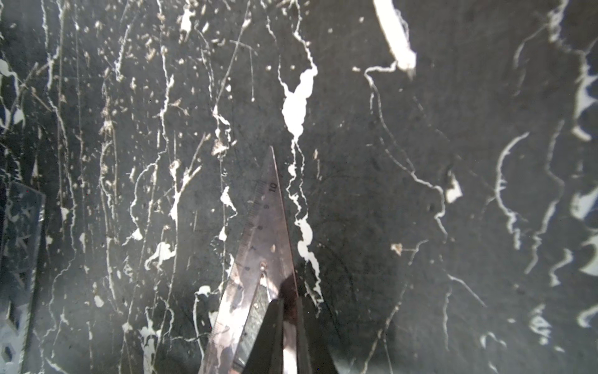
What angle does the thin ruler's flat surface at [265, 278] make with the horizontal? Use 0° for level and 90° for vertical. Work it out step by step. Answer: Normal (right, down, forward): x=-0.23, y=0.03, z=-0.97
Up: x=-0.16, y=0.06, z=-0.99
Result: 5 deg
